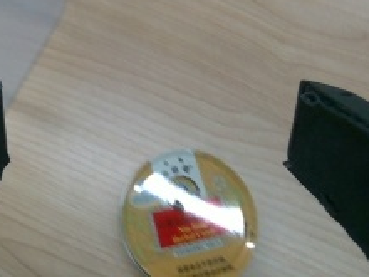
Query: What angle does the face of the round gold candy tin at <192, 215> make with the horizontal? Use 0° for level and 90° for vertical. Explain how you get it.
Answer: Normal (right, down, forward): [0.16, -0.31, -0.94]
Up: [0.15, -0.28, -0.95]
Result: 2°
